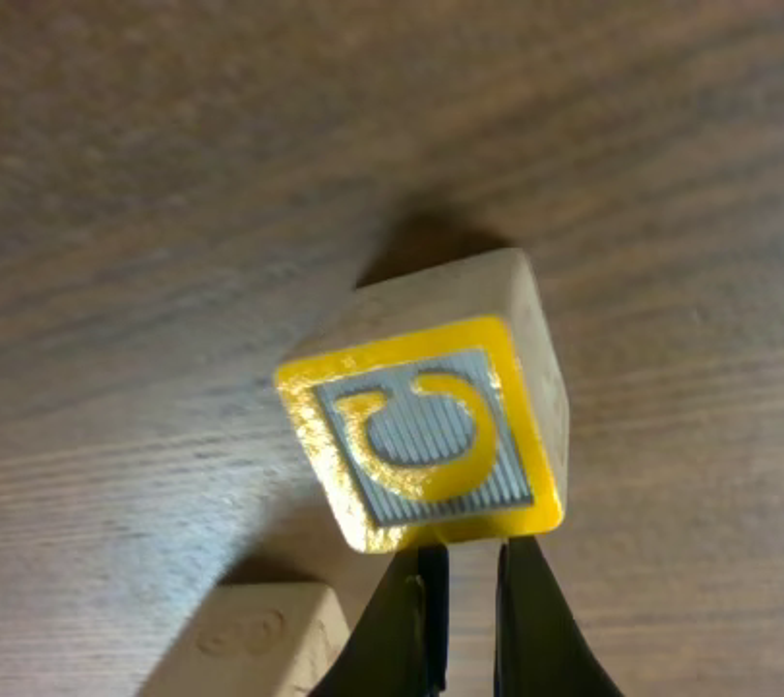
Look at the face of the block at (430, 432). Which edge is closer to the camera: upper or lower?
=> upper
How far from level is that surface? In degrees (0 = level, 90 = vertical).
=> 6 degrees
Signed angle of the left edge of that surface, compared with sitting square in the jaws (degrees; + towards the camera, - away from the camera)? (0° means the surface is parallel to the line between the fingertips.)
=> -10
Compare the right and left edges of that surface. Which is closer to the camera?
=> right
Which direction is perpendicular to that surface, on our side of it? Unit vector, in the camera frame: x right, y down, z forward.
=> (-0.26, 0.30, -0.92)
